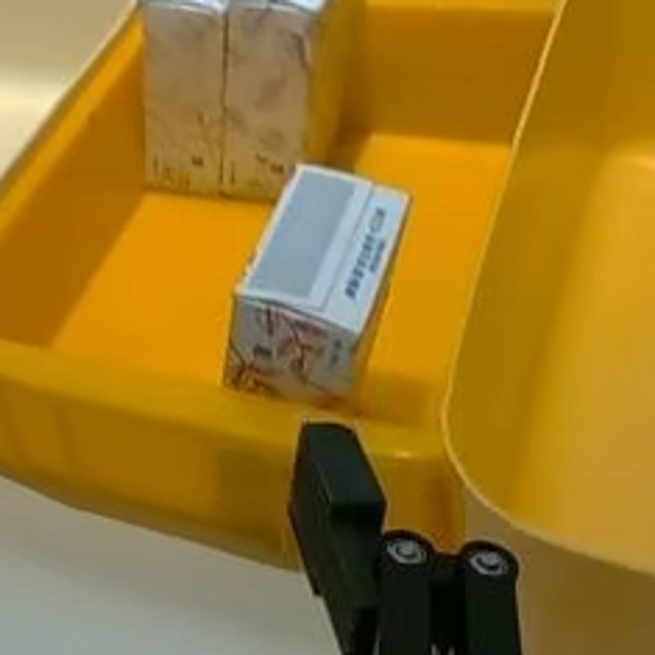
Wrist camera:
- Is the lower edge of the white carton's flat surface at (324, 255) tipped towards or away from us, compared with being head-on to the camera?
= towards
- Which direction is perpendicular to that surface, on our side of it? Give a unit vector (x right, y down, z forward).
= [0.16, -0.66, -0.74]
